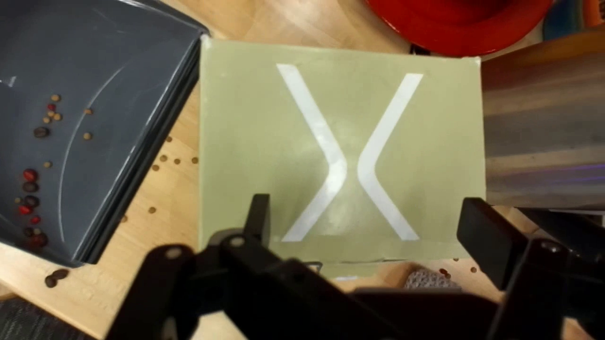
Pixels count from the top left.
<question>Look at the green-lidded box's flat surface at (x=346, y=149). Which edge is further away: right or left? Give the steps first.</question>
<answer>Normal (right, down, forward): [0.19, -0.06, -0.98]
Result: right</answer>
